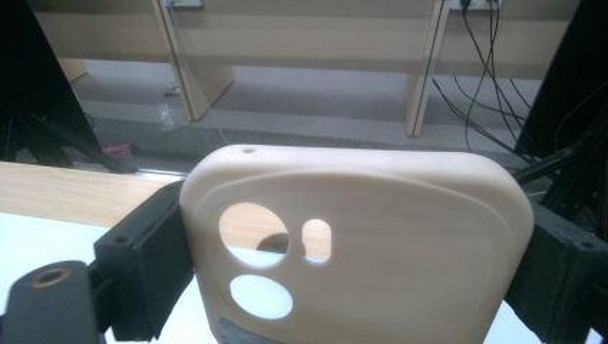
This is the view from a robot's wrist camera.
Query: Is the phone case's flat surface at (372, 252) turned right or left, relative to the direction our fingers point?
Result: Left
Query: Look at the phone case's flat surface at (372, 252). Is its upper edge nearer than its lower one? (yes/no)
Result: Yes
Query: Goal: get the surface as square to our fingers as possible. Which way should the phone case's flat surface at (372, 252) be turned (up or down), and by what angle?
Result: Turn it up by 4 degrees
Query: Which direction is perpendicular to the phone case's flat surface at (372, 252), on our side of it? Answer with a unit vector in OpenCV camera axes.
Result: (-0.17, 0.37, -0.91)
